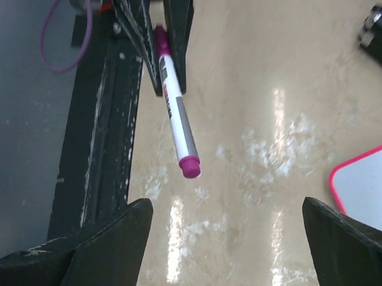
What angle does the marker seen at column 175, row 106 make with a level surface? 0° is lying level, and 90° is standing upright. 22 degrees.
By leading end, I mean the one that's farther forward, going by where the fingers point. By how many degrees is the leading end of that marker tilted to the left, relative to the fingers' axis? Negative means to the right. 15
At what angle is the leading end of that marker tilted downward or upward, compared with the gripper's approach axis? Up by 5 degrees.
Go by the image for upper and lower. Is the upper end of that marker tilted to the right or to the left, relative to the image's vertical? Left.
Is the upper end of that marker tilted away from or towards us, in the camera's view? Away.
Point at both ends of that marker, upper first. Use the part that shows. column 157, row 25 and column 192, row 178
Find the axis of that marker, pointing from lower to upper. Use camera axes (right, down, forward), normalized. (-0.18, -0.73, 0.66)
